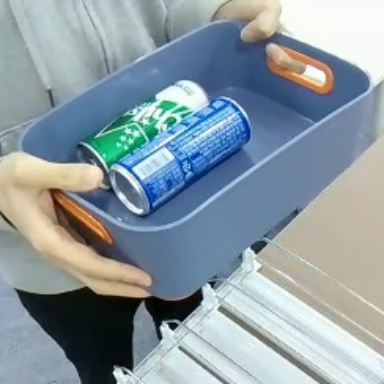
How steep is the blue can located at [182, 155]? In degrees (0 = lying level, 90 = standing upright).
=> 0°.
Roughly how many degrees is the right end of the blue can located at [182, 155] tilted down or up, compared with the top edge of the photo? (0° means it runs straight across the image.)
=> Up by 36°.
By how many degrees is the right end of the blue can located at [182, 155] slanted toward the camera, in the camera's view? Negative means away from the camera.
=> -29
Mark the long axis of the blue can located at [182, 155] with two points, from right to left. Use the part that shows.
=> [243, 111] and [121, 201]
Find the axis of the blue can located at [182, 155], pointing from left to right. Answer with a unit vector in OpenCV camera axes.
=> (0.70, -0.56, 0.45)
